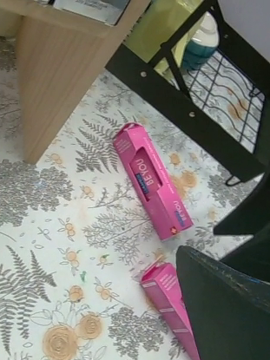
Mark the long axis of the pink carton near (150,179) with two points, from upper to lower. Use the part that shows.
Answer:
(121,127) and (178,233)
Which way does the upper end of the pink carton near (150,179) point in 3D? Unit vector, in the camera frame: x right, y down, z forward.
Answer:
[-0.46, -0.86, 0.22]
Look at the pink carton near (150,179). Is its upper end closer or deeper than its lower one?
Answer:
deeper
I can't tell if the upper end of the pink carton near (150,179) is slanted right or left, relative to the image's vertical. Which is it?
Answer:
left
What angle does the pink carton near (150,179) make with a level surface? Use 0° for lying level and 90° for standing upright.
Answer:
3°
